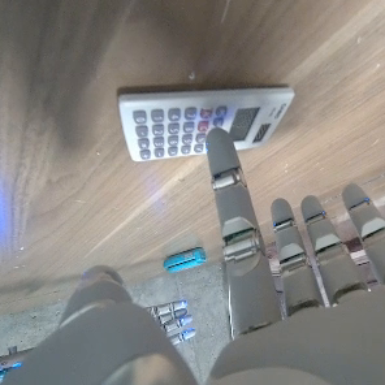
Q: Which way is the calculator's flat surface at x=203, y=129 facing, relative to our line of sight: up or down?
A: Down
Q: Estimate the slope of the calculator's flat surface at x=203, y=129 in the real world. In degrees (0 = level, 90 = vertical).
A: 3 deg
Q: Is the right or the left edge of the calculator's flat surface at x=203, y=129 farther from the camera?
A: The right edge
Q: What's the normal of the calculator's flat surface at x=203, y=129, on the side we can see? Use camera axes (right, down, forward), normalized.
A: [0.22, 0.92, -0.34]
